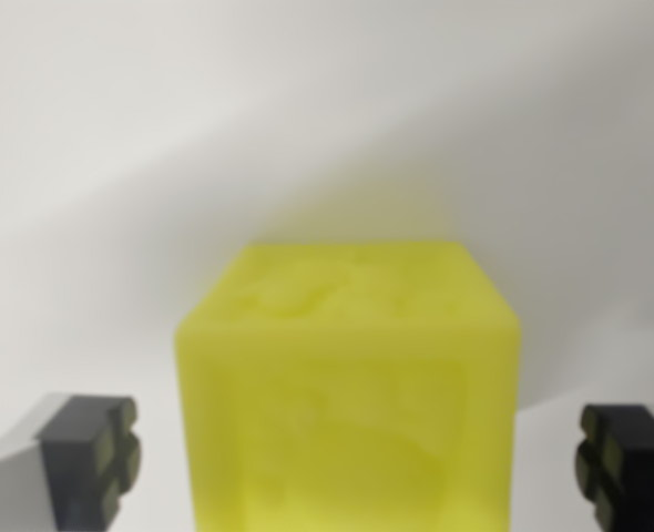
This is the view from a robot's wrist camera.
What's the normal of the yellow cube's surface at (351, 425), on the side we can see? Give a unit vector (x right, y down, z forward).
(-0.04, 0.25, -0.97)
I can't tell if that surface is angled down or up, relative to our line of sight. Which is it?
Down
